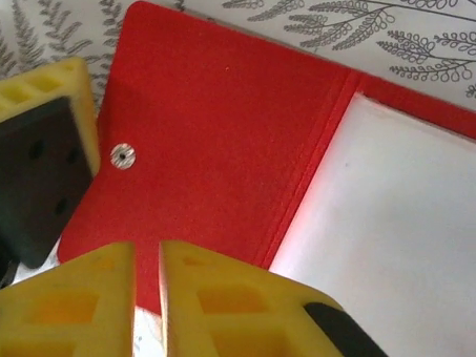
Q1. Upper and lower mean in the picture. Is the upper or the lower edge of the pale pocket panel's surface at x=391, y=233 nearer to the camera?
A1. the upper edge

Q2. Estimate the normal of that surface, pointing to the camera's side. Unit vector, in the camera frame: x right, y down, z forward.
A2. [-0.36, 0.26, -0.90]

